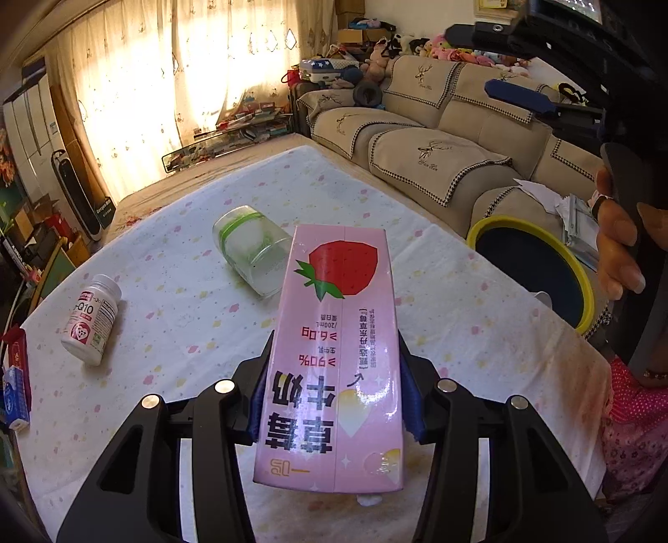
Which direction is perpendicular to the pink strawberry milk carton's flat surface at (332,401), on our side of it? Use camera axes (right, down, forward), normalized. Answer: [0.05, -0.66, -0.75]
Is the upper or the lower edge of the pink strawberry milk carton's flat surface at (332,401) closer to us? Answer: Lower
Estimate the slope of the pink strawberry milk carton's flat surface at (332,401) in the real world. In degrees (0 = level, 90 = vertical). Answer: 5°
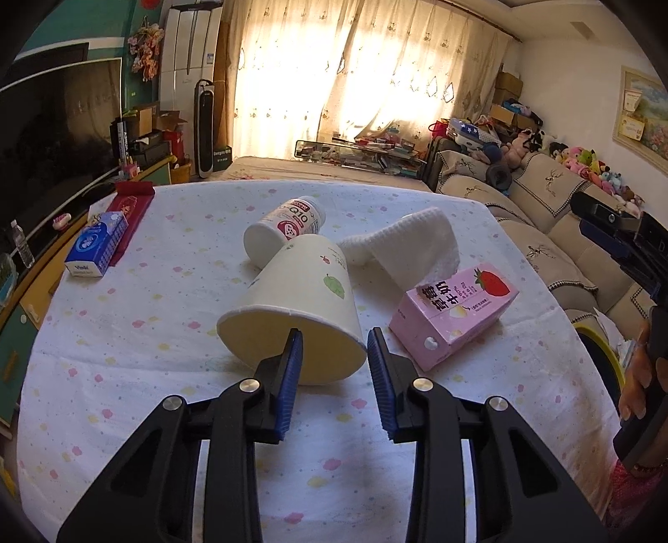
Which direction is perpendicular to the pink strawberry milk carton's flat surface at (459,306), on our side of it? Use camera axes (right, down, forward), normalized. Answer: [0.16, -0.73, -0.67]
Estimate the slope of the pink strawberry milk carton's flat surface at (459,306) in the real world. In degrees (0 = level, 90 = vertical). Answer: 2°
